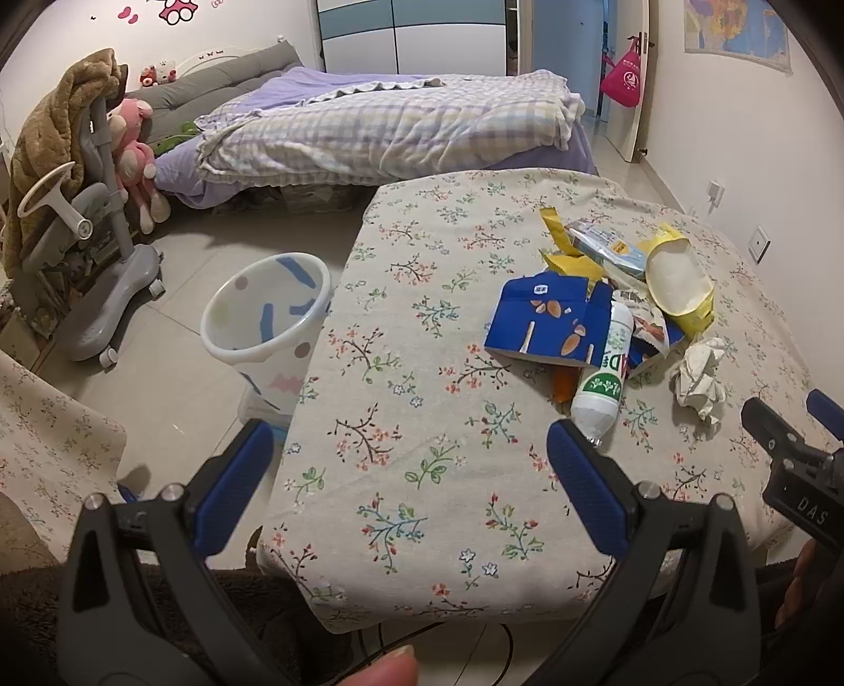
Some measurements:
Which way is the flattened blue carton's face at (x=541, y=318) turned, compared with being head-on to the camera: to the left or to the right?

left

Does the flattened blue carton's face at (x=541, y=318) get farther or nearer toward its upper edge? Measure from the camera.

farther

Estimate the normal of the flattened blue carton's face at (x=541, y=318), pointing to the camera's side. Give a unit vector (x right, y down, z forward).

[-0.70, -0.38, -0.60]

